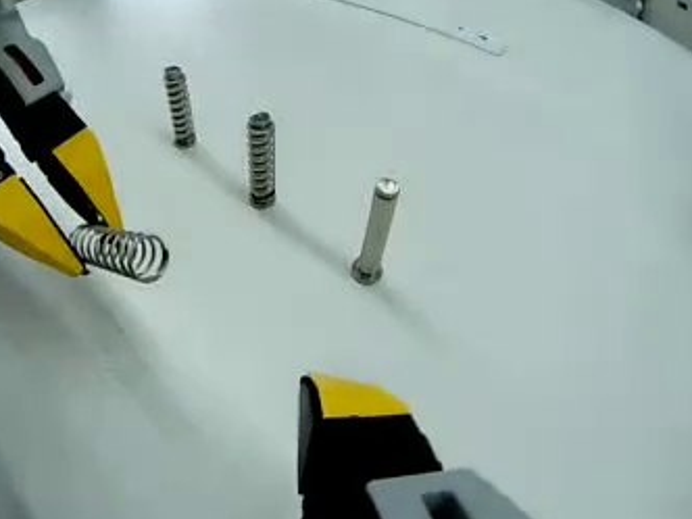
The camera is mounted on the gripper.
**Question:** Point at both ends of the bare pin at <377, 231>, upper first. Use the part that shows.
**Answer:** <389, 177> and <363, 284>

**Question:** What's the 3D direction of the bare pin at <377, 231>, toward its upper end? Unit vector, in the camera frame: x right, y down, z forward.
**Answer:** [0.13, -0.64, -0.76]

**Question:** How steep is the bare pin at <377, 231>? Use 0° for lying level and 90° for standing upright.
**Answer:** 89°

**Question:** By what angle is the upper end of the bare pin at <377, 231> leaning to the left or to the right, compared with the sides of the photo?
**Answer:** right by 14°

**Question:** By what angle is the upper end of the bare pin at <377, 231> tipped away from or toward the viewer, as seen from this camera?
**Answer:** toward by 46°

